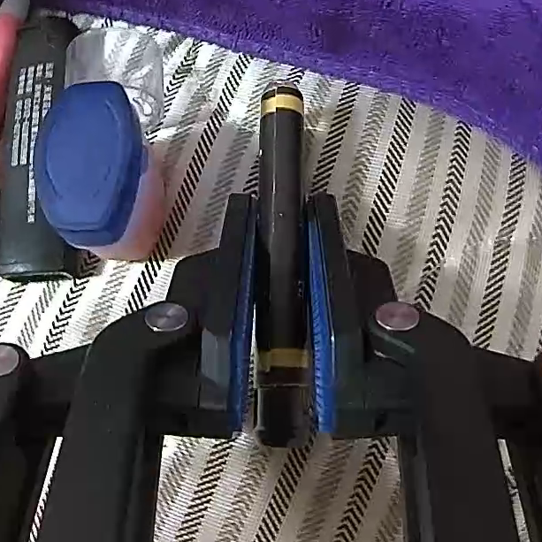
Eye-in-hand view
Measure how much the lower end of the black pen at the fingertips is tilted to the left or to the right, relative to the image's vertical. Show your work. Ends: lower (282, 446); upper (280, 86)
Result: 0 degrees
